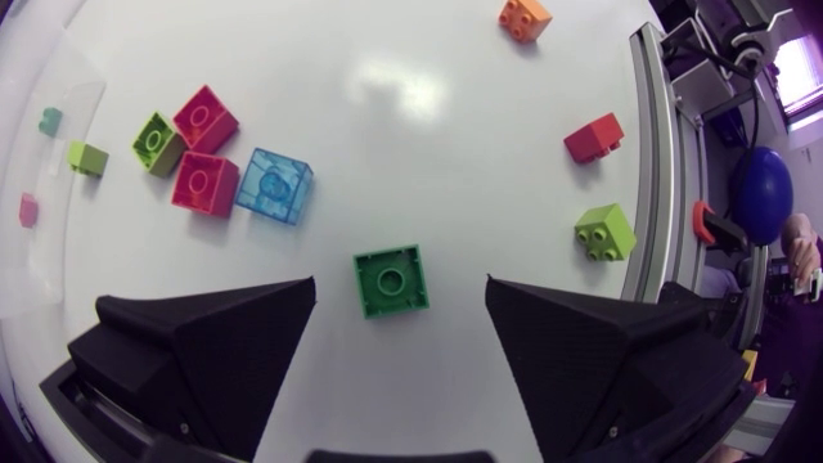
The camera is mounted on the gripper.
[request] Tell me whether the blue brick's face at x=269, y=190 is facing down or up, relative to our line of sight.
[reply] up
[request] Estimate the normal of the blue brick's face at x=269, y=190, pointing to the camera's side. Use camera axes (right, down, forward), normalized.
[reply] x=0.22, y=-0.15, z=-0.96
